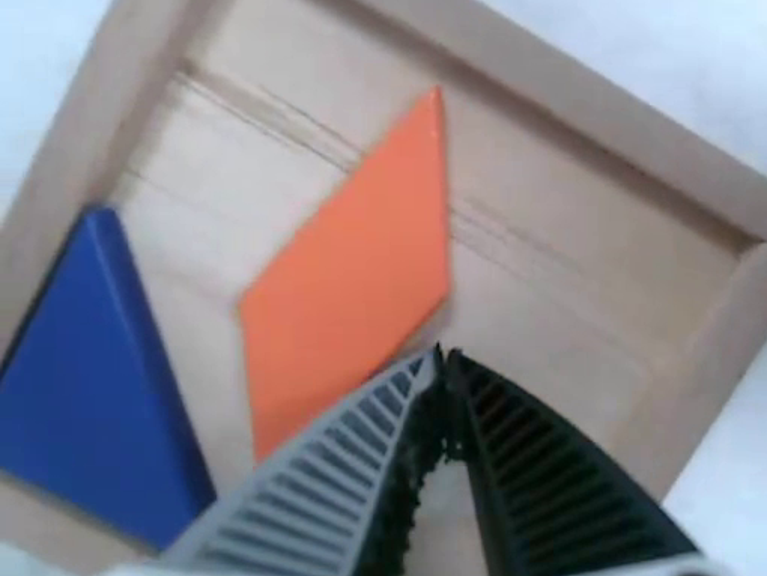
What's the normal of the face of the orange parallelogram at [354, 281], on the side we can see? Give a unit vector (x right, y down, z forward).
x=-0.17, y=0.19, z=-0.97
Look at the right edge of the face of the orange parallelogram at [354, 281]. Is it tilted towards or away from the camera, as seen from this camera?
towards
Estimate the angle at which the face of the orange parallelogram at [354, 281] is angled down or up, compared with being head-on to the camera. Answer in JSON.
{"direction": "down", "degrees": 11}
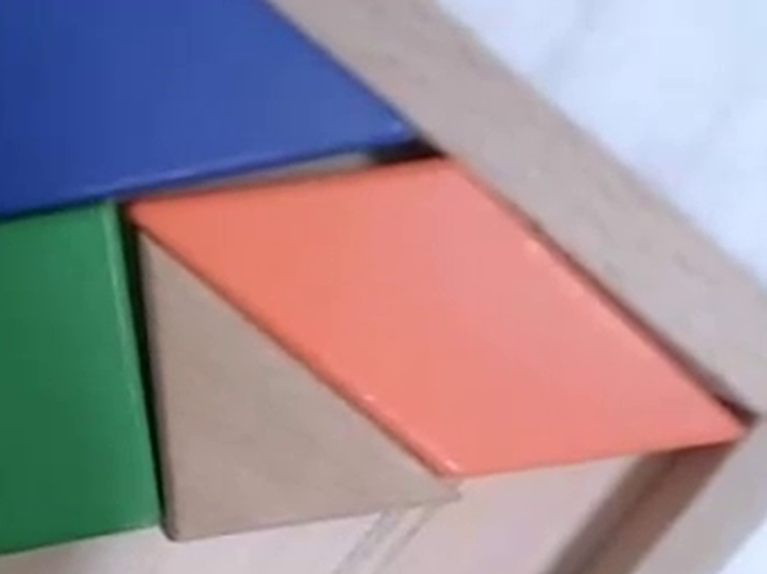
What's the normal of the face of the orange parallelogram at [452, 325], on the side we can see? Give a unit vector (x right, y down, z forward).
x=0.33, y=0.08, z=-0.94
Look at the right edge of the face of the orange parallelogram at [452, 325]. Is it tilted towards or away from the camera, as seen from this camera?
away
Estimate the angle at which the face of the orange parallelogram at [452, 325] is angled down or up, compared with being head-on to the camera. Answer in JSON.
{"direction": "down", "degrees": 7}
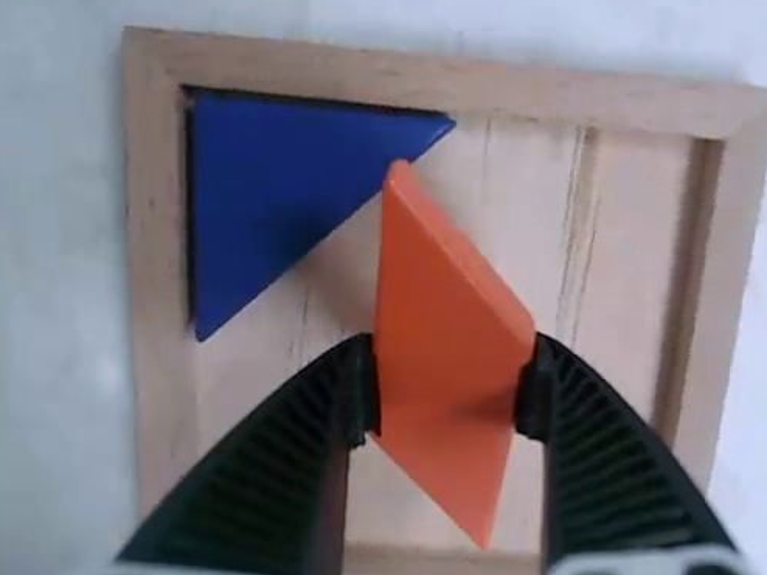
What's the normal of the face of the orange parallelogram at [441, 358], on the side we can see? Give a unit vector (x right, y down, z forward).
x=-0.22, y=0.47, z=-0.85
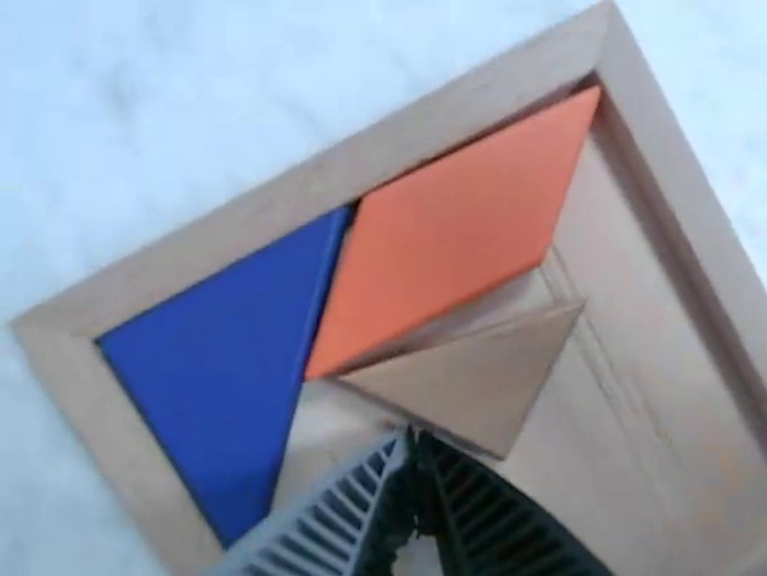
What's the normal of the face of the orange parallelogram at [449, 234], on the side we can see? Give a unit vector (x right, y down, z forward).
x=-0.04, y=-0.08, z=-1.00
